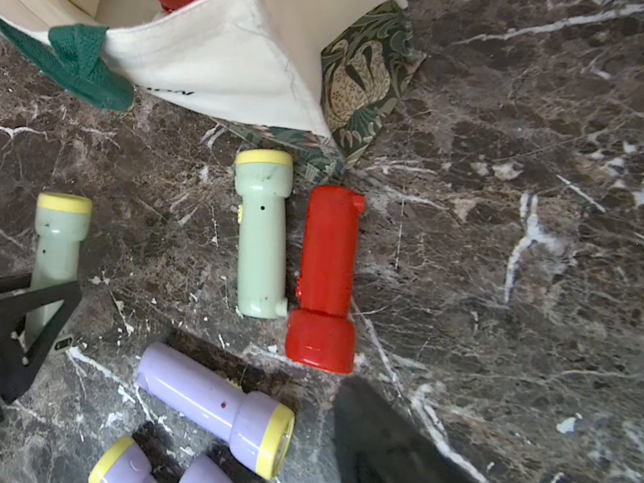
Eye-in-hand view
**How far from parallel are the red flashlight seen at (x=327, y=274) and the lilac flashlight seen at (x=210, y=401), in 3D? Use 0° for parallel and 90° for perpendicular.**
79 deg

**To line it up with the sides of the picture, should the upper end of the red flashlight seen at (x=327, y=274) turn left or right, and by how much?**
turn it 6 deg left

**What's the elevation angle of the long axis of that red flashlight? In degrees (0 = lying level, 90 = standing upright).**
5 deg

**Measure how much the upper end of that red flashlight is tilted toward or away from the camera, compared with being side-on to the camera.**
7 deg away

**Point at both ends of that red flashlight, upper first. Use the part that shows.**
(x=336, y=186) and (x=318, y=368)

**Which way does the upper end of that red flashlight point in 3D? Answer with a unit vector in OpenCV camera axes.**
x=0.13, y=-0.98, z=0.18

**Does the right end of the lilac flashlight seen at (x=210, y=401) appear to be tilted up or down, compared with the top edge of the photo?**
down

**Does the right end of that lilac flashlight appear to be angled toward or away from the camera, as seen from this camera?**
toward

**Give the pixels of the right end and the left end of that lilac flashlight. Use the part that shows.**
(x=286, y=452) and (x=142, y=356)

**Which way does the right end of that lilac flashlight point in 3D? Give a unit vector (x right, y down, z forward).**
x=0.93, y=0.28, z=-0.23

